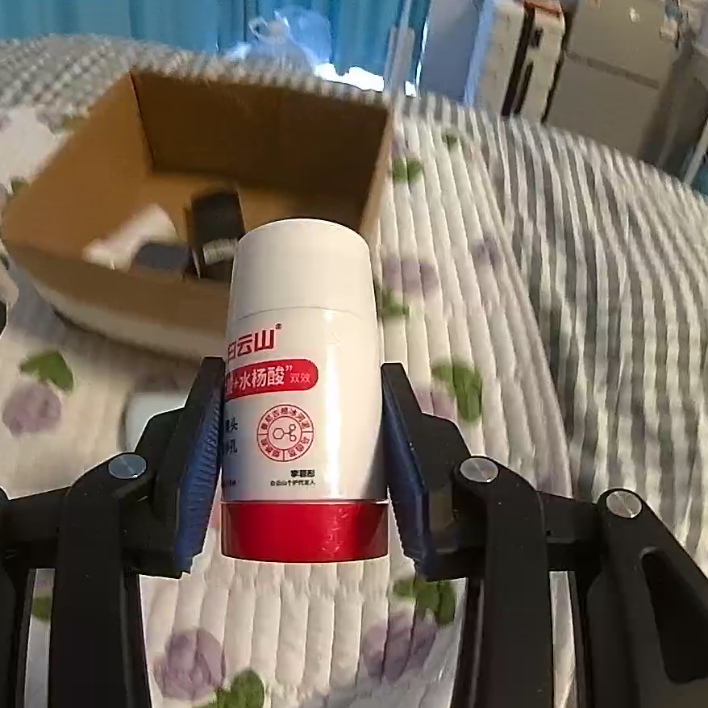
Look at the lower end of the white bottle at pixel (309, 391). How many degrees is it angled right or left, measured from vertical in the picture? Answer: 0 degrees
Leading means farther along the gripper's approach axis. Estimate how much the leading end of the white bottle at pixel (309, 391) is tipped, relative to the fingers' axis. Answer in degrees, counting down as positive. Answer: -45
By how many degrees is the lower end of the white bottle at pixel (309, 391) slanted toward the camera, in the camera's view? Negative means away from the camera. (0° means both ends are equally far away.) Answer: 15
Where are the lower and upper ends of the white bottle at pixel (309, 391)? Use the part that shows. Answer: (308, 561) and (309, 219)
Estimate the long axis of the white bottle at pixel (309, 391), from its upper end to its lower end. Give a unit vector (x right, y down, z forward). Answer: [0.04, 0.95, -0.30]
